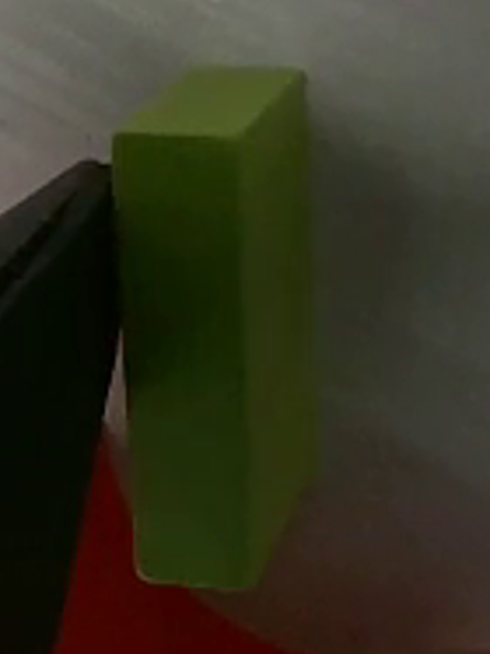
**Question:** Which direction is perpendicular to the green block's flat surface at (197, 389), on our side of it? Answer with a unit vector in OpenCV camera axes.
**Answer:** (-0.30, 0.38, -0.87)

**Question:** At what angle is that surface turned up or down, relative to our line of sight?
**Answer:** 26 deg down

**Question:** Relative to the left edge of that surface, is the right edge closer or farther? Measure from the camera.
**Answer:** Closer

